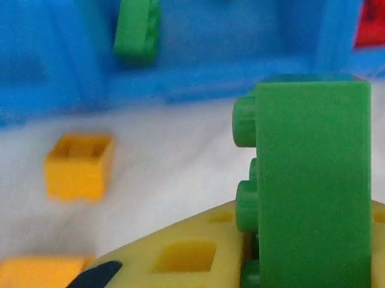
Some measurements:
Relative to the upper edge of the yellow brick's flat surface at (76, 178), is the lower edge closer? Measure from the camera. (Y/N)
N
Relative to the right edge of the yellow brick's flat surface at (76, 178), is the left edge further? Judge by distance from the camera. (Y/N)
Y
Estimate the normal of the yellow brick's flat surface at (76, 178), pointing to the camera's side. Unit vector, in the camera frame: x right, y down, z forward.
x=-0.08, y=0.53, z=-0.84
